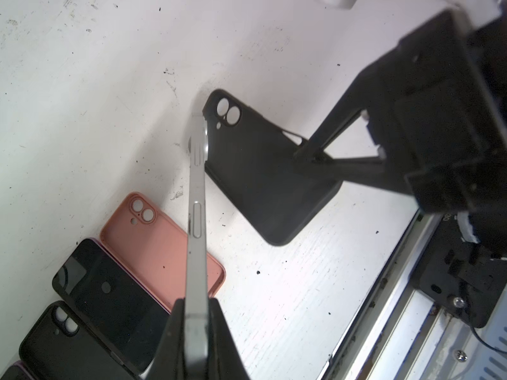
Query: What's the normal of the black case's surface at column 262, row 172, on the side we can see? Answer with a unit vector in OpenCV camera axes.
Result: [-0.28, -0.10, -0.96]
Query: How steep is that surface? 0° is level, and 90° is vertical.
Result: 26°.
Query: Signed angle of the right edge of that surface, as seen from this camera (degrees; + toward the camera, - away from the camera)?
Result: 14
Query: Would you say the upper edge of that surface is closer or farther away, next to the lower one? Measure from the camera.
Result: Farther away.
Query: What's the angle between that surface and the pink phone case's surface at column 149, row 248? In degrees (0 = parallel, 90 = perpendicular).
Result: 26°.
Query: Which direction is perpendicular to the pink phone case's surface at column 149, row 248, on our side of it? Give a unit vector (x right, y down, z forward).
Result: [0.17, -0.16, -0.97]
